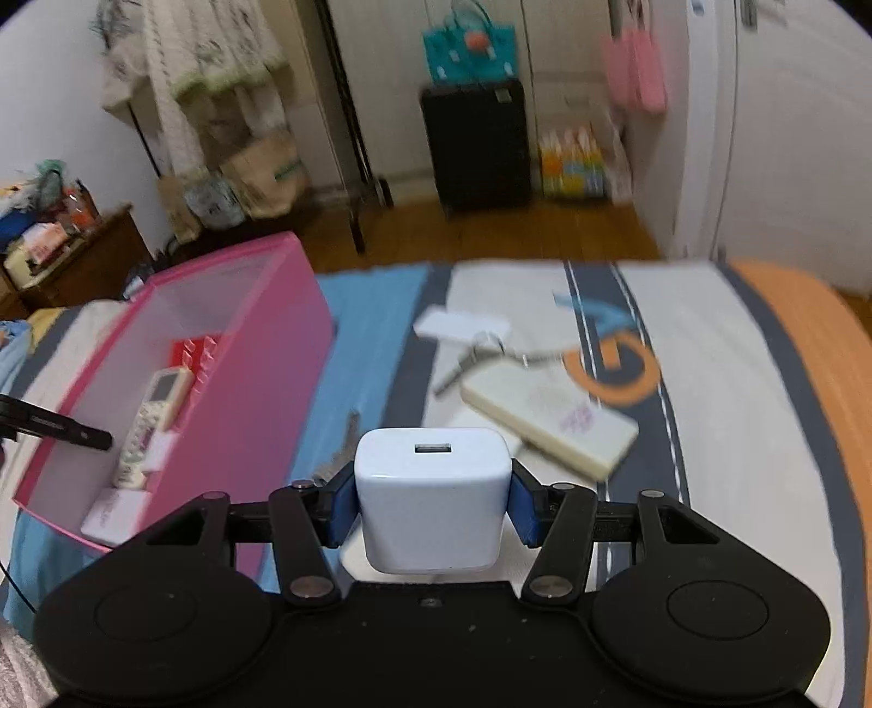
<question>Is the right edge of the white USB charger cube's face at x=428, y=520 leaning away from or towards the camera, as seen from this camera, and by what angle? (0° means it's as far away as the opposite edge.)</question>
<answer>0 deg.</answer>
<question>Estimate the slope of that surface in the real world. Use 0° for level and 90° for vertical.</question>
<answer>65 deg.</answer>
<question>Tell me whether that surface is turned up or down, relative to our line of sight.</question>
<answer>Down.</answer>
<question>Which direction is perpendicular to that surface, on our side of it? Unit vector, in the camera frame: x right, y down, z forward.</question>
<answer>x=0.02, y=0.28, z=-0.96</answer>
